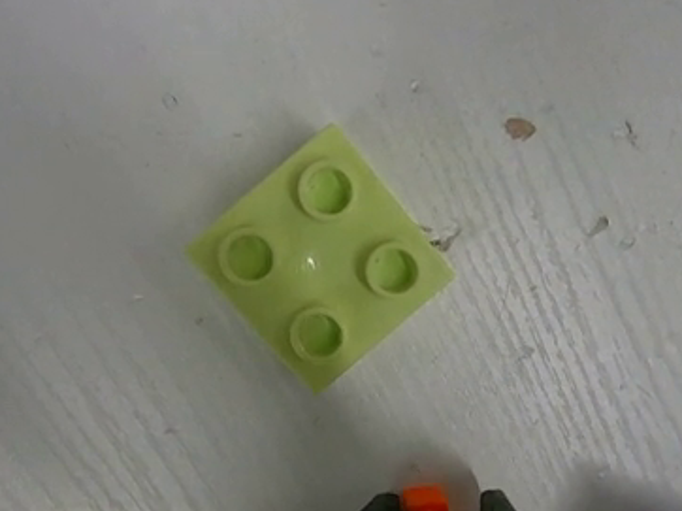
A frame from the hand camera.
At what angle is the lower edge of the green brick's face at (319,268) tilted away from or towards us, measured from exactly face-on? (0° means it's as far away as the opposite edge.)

1 deg away from us

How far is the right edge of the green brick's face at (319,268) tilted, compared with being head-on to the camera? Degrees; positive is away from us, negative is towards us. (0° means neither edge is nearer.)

0

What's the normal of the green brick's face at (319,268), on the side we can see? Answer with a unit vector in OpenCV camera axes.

[0.02, 0.00, -1.00]

